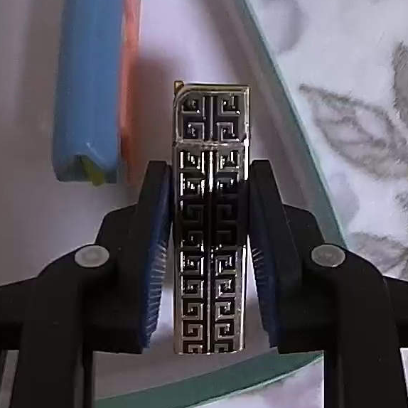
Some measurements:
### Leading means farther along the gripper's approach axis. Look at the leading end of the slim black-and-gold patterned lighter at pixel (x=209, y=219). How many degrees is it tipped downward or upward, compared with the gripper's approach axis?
70 deg upward

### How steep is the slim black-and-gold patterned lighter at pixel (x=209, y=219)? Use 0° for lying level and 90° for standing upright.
10 deg

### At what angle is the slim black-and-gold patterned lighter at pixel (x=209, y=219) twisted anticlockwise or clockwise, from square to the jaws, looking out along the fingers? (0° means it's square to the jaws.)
0 deg

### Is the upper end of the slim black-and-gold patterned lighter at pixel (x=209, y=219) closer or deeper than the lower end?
closer

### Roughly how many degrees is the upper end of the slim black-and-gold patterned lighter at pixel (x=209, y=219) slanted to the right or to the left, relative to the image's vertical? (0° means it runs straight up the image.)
0 deg

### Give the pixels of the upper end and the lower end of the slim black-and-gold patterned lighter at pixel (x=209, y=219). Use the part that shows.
(x=210, y=82) and (x=208, y=354)

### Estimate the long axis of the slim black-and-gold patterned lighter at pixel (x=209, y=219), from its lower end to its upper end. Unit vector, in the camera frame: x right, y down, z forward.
(0.00, -0.97, -0.24)

